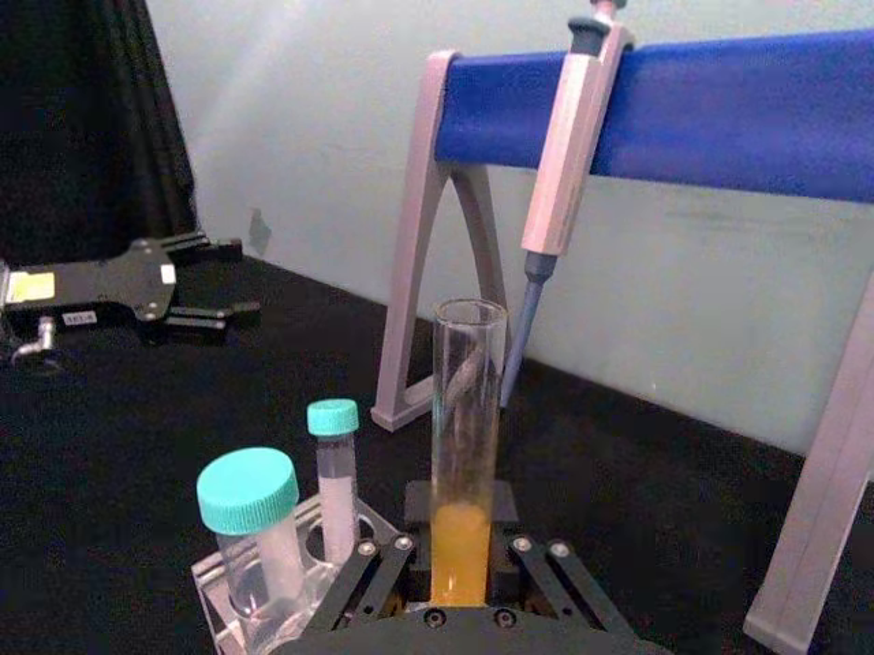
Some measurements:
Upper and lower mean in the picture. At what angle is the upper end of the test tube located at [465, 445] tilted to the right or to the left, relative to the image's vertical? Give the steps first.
Ends: upper [477, 300]; lower [453, 606]
Result: 5° to the right
